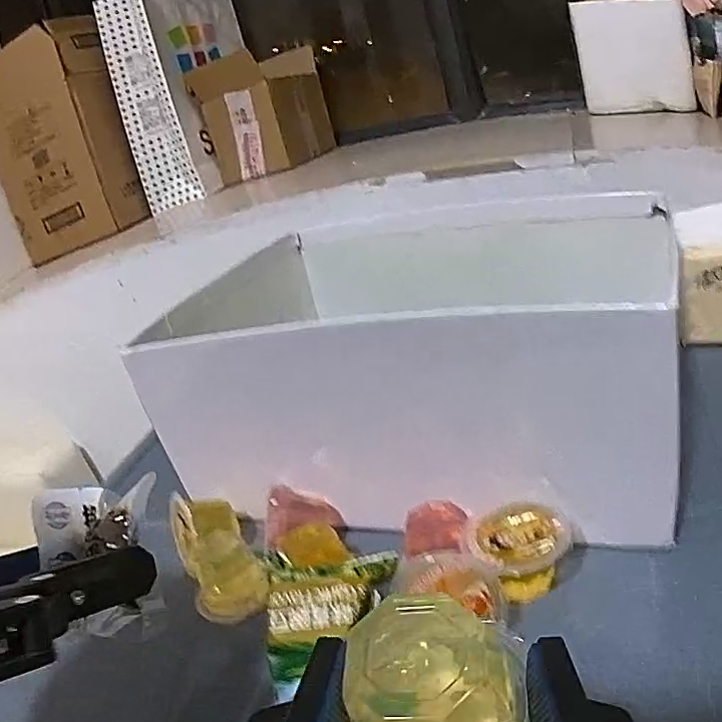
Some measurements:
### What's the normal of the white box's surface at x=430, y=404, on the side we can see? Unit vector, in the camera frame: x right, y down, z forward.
[-0.39, 0.49, -0.78]

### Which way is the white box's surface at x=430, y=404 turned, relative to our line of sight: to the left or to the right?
left

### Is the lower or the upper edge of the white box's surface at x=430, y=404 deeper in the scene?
lower

